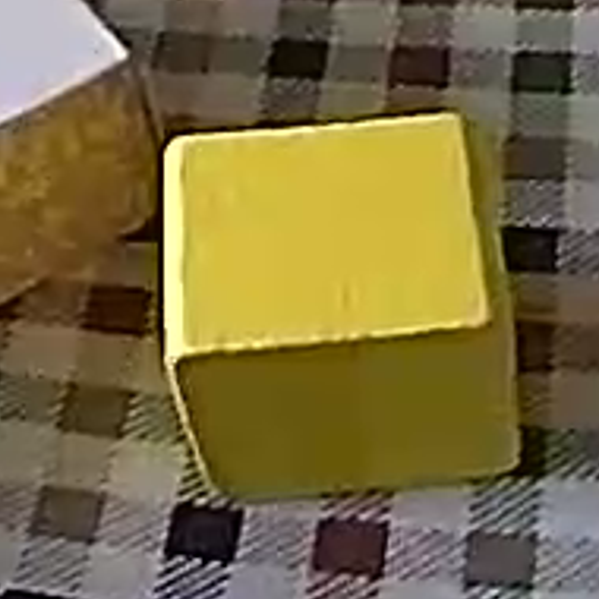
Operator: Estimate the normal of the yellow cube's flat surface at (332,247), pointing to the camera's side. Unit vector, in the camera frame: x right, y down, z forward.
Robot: [-0.07, -0.55, -0.83]
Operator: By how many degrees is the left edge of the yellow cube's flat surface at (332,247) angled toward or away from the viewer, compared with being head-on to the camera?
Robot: 4 degrees away
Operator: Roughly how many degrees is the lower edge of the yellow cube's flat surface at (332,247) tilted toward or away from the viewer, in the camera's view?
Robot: 35 degrees toward
